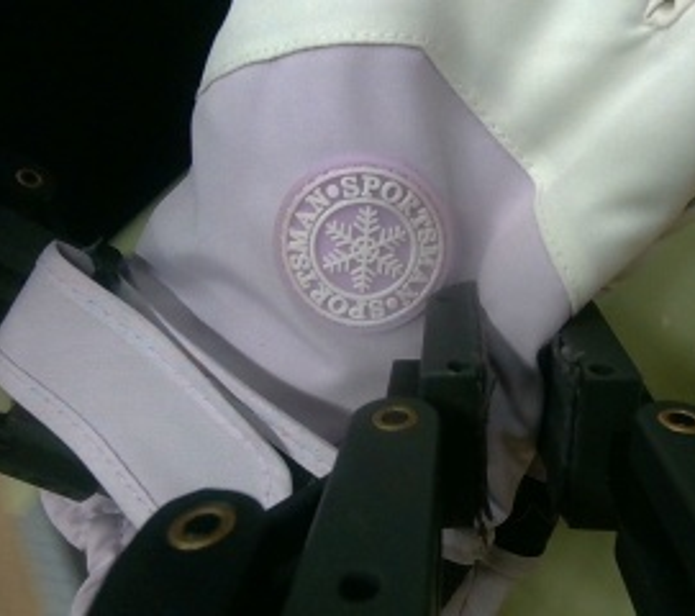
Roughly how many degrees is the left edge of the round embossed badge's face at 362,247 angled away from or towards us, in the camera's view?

9 degrees away from us

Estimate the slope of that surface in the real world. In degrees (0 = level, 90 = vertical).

47 degrees

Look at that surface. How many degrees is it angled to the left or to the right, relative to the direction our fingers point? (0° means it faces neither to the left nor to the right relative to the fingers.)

1 degree to the left

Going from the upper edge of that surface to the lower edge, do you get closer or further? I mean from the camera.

further

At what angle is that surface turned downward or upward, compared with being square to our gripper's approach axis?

1 degree upward

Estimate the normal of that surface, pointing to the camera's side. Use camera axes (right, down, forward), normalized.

(-0.18, 0.28, -0.94)

